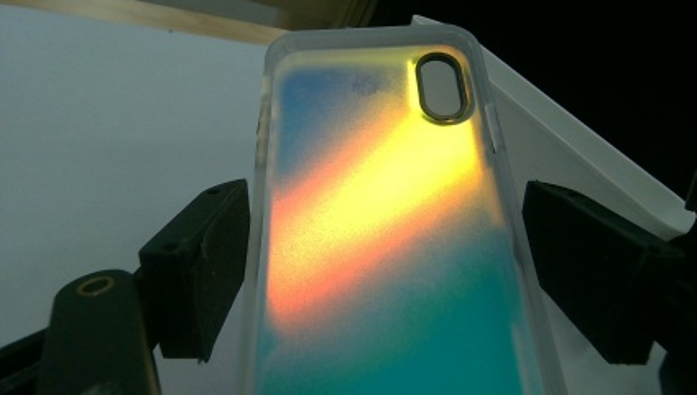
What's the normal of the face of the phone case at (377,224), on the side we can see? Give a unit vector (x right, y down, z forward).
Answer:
[0.00, -0.42, -0.91]
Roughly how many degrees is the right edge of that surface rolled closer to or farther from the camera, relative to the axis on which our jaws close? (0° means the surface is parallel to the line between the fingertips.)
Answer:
0 degrees.
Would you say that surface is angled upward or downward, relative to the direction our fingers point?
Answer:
Up.
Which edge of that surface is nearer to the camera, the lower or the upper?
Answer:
Lower.
